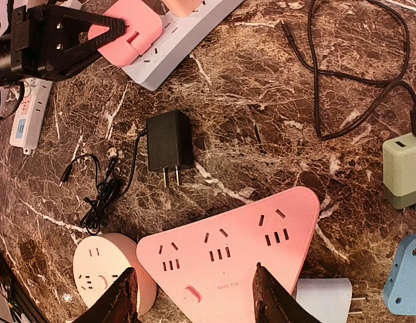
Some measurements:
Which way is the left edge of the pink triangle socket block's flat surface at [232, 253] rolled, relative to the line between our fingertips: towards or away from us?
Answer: Away from us
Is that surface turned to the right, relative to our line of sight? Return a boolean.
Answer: False
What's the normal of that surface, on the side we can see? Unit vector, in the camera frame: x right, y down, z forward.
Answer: (-0.41, -0.31, -0.86)
